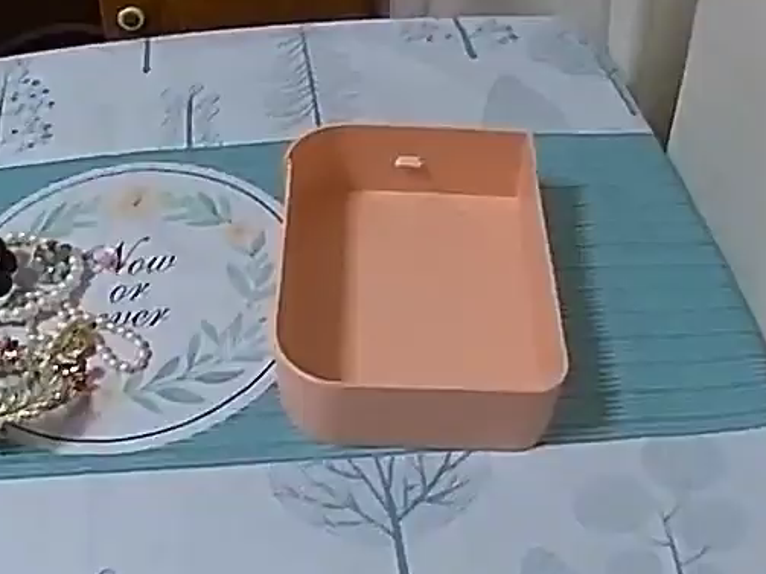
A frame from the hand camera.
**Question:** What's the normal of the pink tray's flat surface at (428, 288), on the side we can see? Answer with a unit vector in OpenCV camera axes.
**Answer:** [0.05, -0.68, -0.73]

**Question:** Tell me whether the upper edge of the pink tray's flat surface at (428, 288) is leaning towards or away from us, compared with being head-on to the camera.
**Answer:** Away from us.

